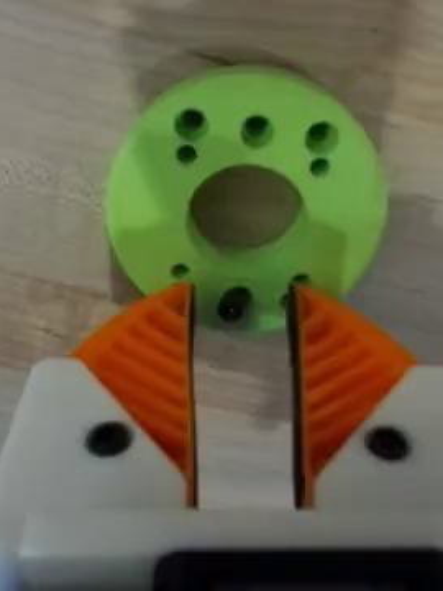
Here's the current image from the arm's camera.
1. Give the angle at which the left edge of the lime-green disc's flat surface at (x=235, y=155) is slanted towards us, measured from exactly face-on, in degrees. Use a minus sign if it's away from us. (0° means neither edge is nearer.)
1
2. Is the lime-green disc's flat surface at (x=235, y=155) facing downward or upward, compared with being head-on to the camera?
downward
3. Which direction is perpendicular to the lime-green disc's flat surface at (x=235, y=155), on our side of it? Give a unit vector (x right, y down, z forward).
[0.00, 0.51, -0.86]
